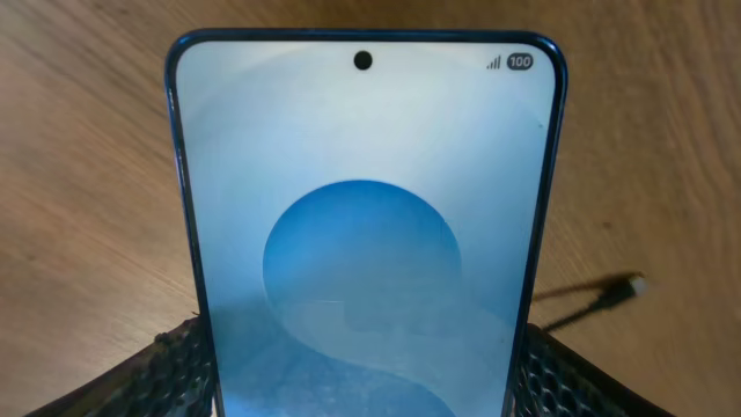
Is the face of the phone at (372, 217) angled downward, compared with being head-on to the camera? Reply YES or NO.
YES
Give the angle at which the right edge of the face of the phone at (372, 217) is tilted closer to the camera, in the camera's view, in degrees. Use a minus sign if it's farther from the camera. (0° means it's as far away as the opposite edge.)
1
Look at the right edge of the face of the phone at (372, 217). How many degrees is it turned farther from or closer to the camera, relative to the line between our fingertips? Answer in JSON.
{"direction": "closer", "degrees": 1}
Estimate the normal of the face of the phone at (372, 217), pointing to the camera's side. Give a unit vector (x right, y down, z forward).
(-0.03, 0.29, -0.96)
